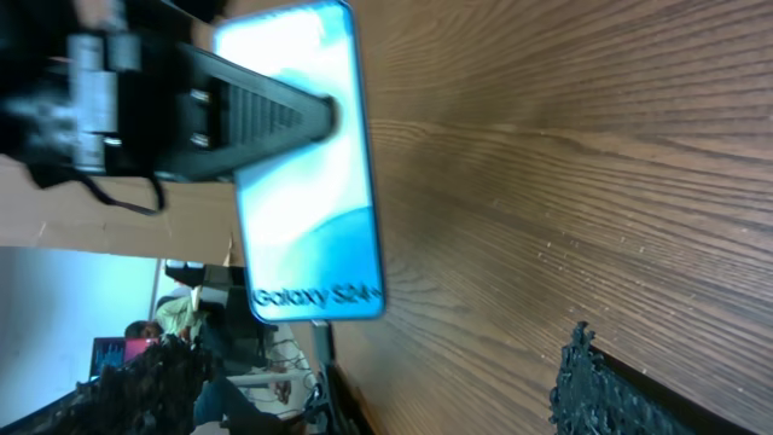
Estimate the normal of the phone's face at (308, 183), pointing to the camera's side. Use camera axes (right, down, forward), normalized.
[-0.23, 0.09, -0.97]
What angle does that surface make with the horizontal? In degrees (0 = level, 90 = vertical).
48 degrees
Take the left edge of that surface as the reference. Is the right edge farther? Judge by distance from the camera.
no
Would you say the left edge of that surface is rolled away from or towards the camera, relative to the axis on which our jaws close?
away
